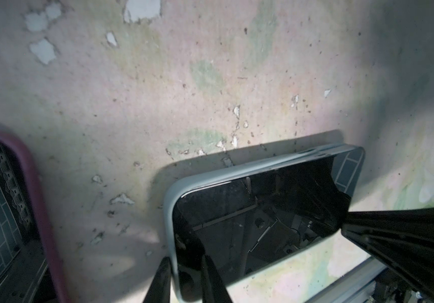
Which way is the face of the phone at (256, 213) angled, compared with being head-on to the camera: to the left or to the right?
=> to the right
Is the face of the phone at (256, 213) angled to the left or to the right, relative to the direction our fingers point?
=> to the right
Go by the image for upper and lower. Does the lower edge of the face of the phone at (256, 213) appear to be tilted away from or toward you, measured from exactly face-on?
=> away from me
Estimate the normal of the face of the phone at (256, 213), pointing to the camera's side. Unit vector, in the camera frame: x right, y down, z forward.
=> x=0.48, y=0.20, z=-0.85
